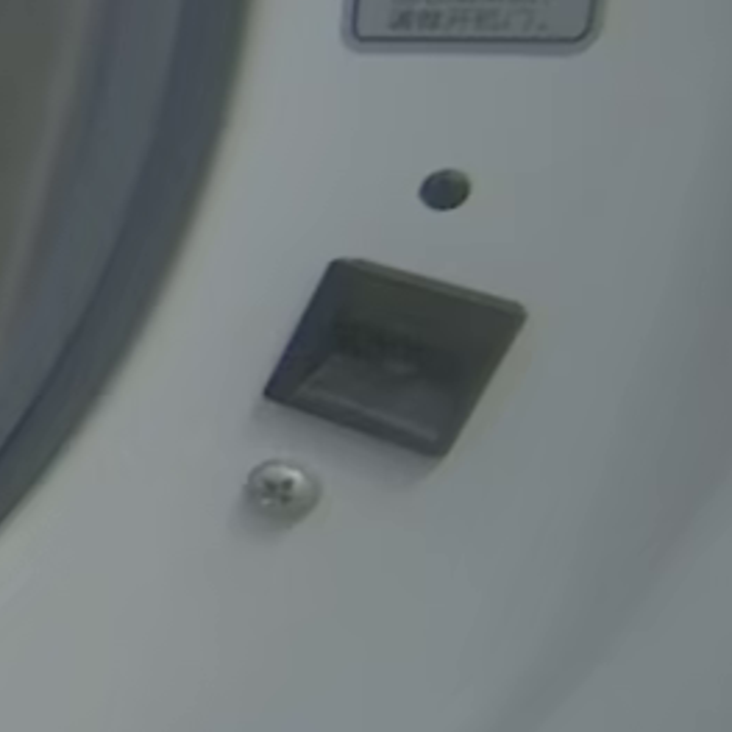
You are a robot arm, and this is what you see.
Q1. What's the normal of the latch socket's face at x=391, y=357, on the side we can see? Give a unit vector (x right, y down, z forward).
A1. [-0.22, 0.14, -0.97]

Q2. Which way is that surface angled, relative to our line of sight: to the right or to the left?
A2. Left.

